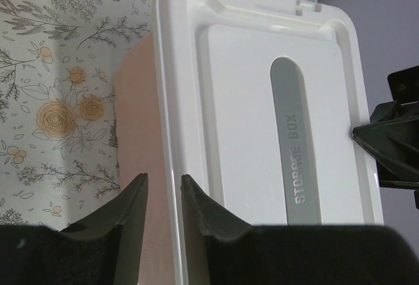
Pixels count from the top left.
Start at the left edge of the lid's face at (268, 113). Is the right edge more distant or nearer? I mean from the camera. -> more distant
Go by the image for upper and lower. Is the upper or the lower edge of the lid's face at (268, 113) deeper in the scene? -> upper
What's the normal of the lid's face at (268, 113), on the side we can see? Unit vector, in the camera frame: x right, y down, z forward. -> (0.53, -0.13, -0.84)
